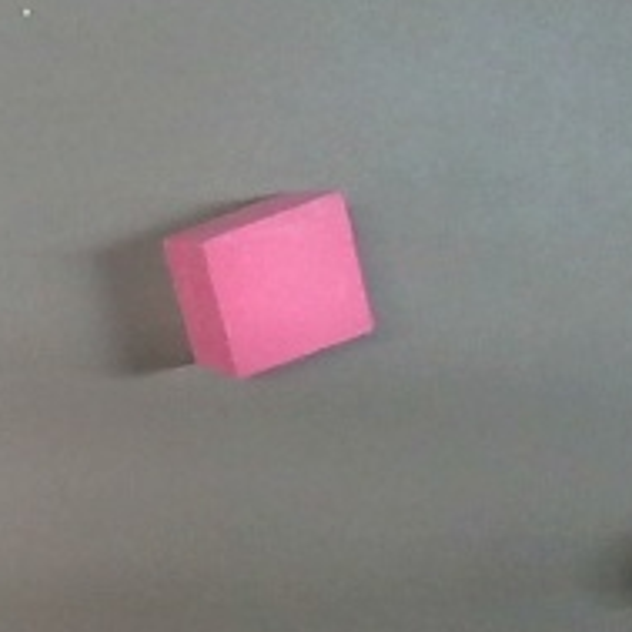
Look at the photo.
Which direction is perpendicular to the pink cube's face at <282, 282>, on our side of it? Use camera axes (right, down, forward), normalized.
(0.36, 0.08, -0.93)

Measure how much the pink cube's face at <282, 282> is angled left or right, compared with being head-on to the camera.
Right by 20°

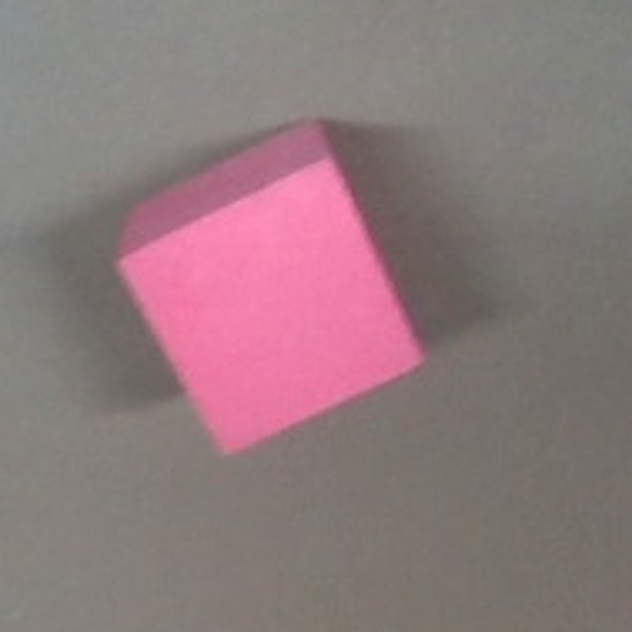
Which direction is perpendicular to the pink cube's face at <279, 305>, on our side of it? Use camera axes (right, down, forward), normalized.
(0.05, 0.29, -0.96)

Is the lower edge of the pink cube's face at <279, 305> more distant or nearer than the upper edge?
More distant

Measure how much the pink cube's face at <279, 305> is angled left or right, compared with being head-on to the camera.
Right by 1°

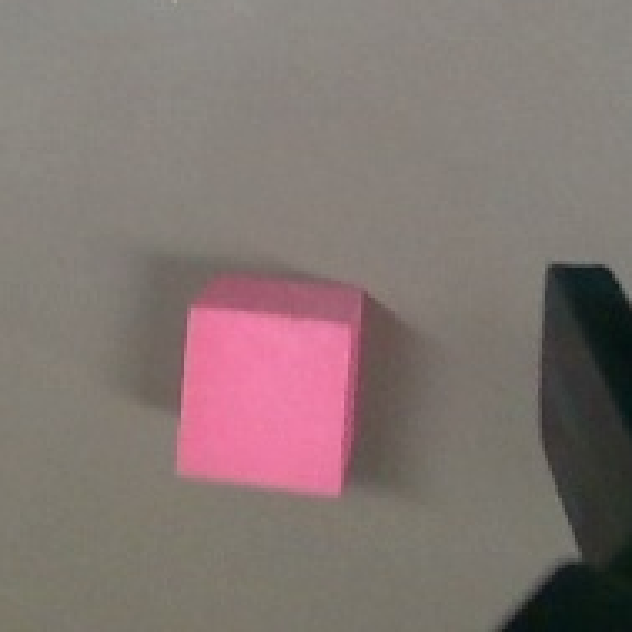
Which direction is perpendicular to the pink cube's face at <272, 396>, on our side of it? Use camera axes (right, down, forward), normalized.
(-0.12, 0.21, -0.97)

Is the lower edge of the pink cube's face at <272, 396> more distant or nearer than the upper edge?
More distant

